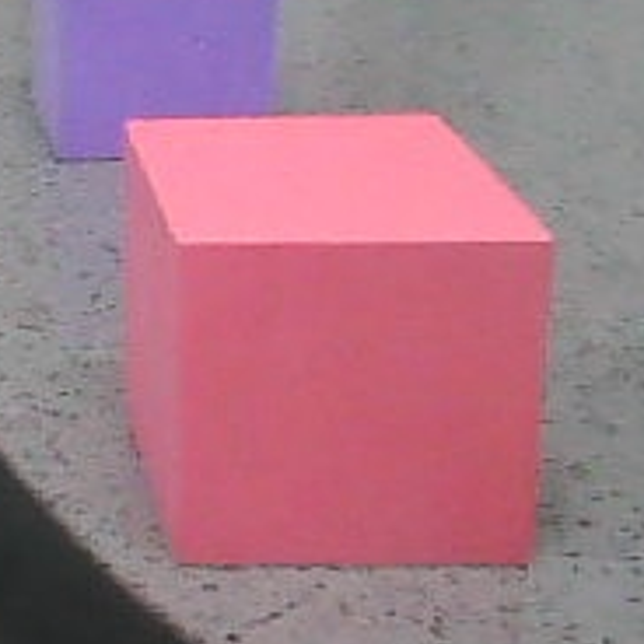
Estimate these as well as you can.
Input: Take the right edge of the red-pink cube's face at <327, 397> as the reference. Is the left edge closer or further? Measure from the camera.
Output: Closer
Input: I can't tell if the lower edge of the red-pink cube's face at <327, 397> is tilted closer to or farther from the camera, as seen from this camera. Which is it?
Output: Farther
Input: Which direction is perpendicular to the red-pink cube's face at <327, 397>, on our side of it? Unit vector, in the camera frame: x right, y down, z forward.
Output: x=0.20, y=0.44, z=-0.88
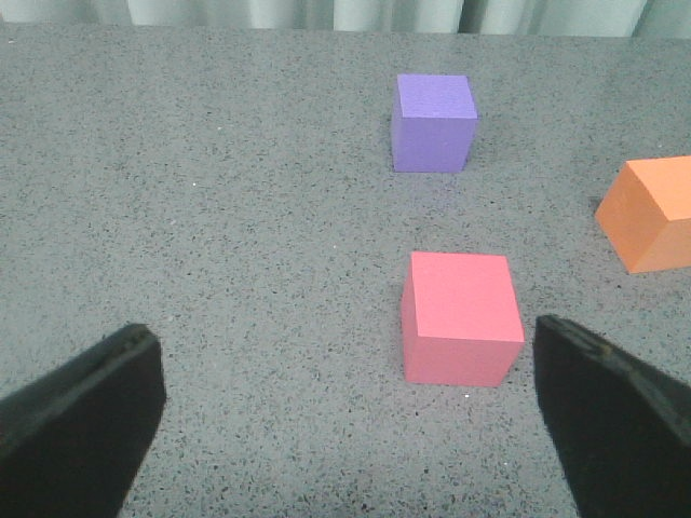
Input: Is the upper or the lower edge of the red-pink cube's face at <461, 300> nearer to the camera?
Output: Lower
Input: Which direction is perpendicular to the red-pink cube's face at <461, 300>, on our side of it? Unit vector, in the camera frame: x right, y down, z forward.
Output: x=0.03, y=-0.60, z=-0.80
